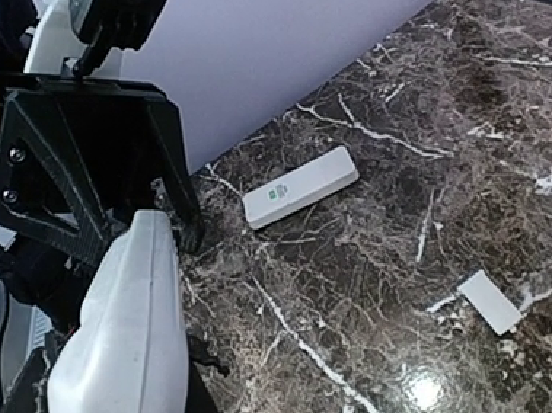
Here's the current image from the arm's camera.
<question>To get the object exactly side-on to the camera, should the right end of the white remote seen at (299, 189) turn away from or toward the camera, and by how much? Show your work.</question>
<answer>Ends: right (353, 164); left (244, 212)
Axis, left to right (right, down, forward): [0.91, -0.38, -0.18]
Result: Turn it away from the camera by 7 degrees.</answer>
